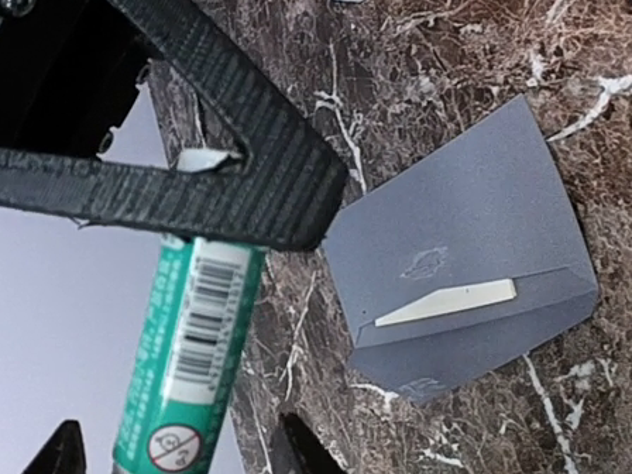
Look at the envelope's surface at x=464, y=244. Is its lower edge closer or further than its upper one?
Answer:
further
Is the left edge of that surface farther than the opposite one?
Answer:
yes
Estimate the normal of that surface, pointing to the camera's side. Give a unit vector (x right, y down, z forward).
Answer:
x=-0.78, y=0.19, z=-0.59
